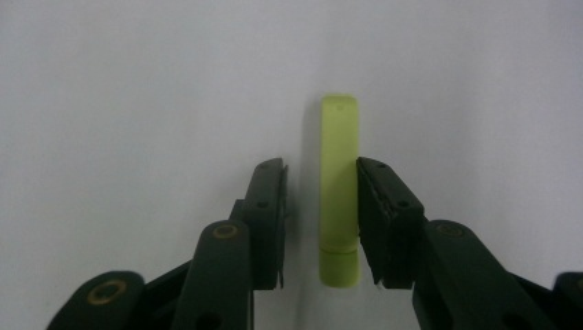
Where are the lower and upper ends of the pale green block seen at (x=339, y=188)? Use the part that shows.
(x=339, y=286) and (x=339, y=95)
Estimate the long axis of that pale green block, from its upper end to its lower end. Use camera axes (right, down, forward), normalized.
(-0.04, 0.97, -0.23)
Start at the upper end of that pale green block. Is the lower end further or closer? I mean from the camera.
closer
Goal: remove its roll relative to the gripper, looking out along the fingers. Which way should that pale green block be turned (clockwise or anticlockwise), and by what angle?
turn it anticlockwise by 2 deg
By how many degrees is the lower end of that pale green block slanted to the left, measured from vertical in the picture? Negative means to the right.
0
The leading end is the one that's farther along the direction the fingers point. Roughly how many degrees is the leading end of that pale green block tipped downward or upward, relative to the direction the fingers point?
up by 58 deg
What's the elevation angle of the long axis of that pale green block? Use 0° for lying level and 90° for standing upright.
3 deg
